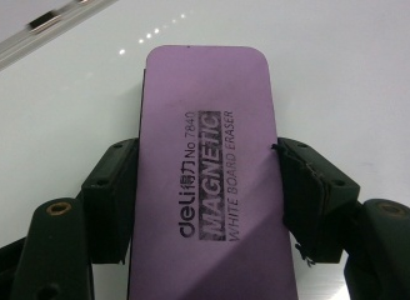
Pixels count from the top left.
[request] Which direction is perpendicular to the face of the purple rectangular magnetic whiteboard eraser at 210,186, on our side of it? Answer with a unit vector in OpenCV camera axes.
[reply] (0.10, -0.36, -0.93)
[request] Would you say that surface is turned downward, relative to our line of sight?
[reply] No
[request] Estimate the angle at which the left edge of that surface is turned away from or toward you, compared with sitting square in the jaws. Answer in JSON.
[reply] {"direction": "toward", "degrees": 1}
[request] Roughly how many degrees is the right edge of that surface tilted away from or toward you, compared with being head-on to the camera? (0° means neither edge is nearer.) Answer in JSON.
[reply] {"direction": "away", "degrees": 7}
